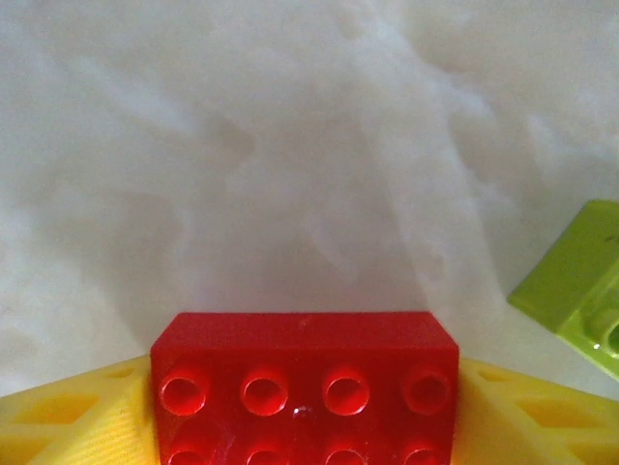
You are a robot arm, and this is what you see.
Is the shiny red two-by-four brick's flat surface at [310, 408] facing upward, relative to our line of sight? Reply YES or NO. NO
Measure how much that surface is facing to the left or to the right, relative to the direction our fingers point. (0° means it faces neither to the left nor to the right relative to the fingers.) to the right by 1 degree
